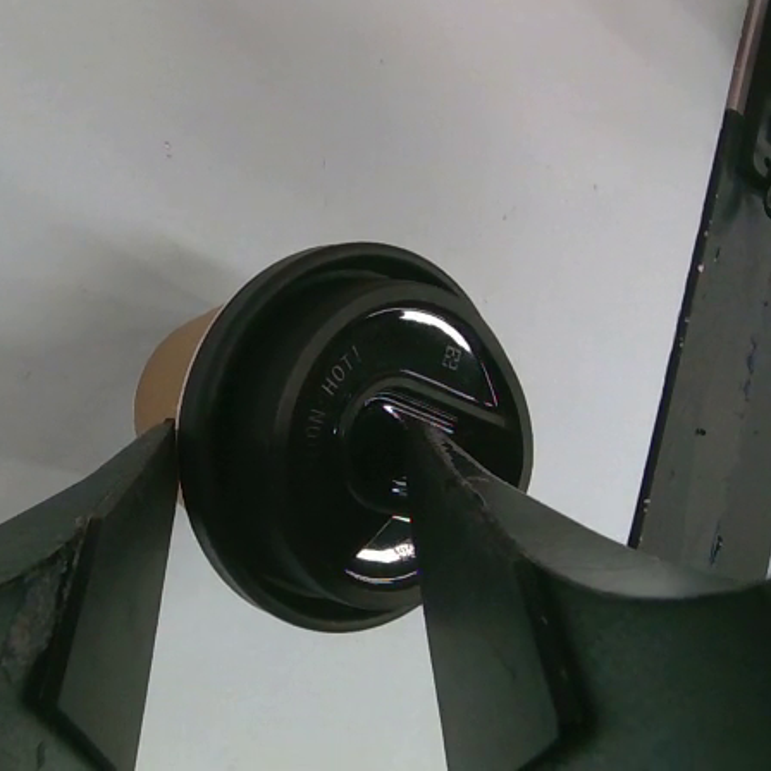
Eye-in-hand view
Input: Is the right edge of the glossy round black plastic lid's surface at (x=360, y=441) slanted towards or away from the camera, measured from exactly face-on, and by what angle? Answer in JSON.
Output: {"direction": "away", "degrees": 40}
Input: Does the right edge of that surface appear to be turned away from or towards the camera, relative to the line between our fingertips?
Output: away
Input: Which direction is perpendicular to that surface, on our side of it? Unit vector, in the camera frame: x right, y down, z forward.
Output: x=0.66, y=0.01, z=-0.75
